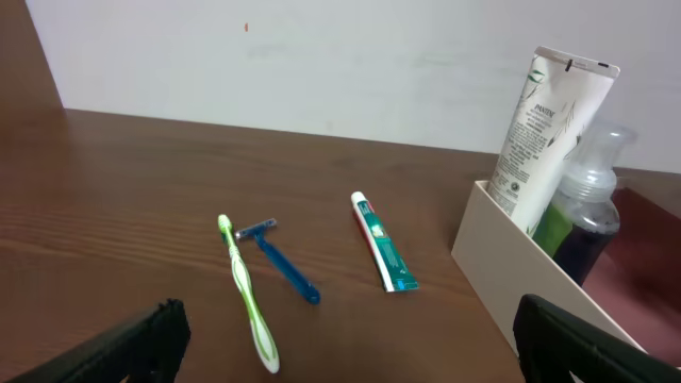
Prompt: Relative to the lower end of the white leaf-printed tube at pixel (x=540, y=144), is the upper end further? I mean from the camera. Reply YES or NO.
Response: NO

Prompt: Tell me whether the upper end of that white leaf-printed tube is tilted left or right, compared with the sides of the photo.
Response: Right

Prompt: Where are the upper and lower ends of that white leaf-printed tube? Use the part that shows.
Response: (x=579, y=52) and (x=507, y=225)

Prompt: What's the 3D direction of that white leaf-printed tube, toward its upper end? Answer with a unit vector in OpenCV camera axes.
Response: x=0.16, y=-0.90, z=-0.41

